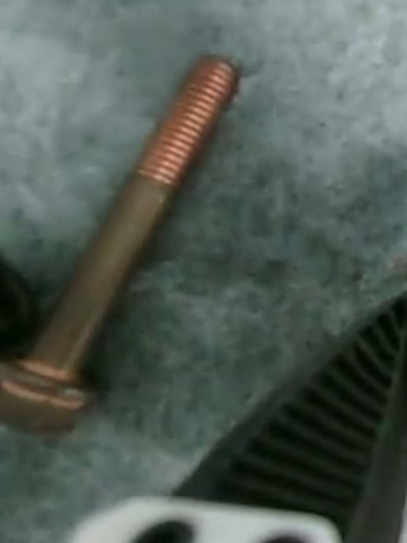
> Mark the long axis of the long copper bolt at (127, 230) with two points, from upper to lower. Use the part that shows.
(222, 58) and (22, 428)
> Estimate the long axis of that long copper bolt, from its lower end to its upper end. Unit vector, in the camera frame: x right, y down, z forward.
(0.41, -0.91, 0.02)
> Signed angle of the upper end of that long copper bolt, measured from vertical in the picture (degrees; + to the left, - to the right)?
-28
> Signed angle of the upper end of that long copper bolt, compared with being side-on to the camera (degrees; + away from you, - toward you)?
2
